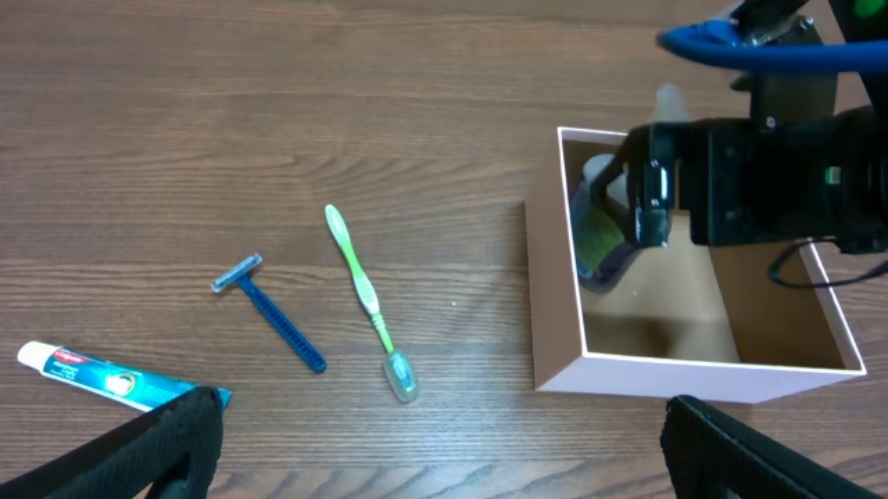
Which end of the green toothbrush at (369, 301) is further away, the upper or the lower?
upper

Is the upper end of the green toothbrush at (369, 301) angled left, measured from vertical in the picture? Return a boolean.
true

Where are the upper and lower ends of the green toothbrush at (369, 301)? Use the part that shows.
(328, 205) and (411, 400)

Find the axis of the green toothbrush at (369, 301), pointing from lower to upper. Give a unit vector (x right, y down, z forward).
(-0.43, -0.80, 0.42)

